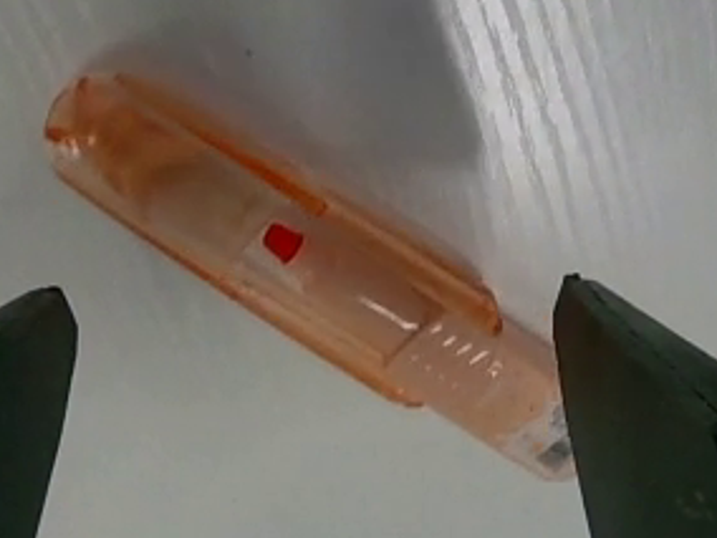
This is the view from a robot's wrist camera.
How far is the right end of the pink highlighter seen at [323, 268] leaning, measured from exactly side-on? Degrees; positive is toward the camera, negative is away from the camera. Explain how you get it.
Ends: right [591, 446]; left [61, 93]
Axis, left to right (right, down, forward): (0.77, 0.52, 0.37)
Result: -22
